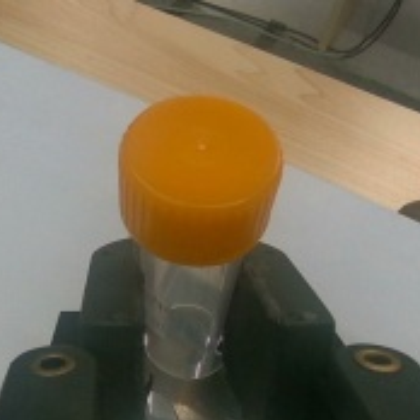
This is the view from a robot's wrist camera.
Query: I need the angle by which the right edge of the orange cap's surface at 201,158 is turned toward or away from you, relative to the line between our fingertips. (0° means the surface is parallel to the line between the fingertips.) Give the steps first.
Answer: Normal (right, down, forward): [0.13, -0.61, -0.78]
Line between the fingertips: [0.99, 0.01, 0.12]
Result: 2 deg away from me
